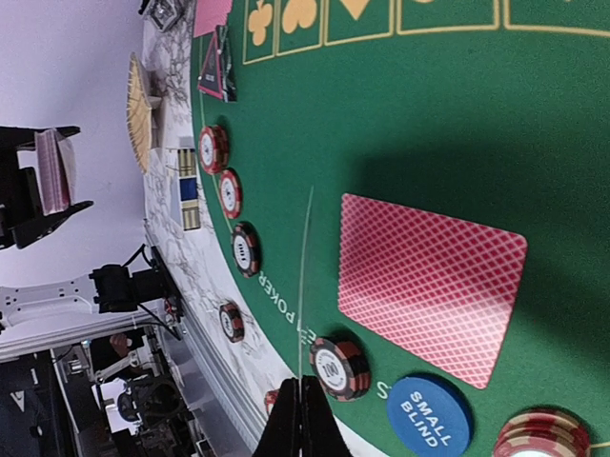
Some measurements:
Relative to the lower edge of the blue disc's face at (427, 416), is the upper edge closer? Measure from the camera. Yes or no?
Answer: Yes.
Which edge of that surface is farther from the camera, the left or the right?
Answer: The left edge.
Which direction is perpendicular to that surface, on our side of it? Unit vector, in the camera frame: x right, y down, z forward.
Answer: (-0.81, 0.15, -0.57)
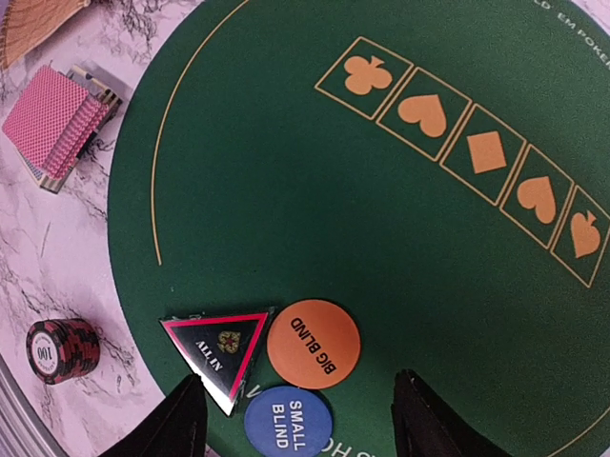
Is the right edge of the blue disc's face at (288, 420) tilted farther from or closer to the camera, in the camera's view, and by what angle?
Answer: 8 deg closer to the camera.
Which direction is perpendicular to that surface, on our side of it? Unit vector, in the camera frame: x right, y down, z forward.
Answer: (-0.08, -0.18, -0.98)
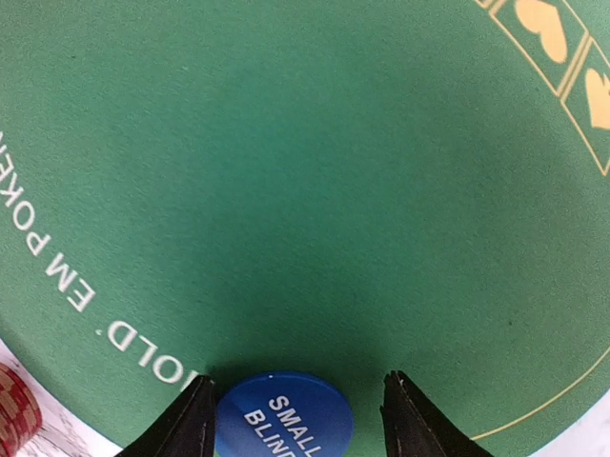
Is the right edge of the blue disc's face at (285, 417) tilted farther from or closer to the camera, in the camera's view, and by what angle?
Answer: 3 deg farther from the camera.
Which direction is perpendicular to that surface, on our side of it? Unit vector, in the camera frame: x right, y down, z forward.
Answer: (0.10, 0.05, -0.99)
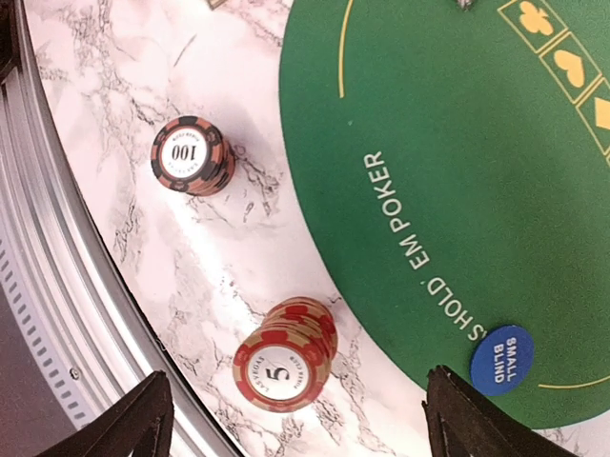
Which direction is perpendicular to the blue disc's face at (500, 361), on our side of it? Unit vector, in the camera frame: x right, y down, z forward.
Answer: (-0.06, 0.00, -1.00)
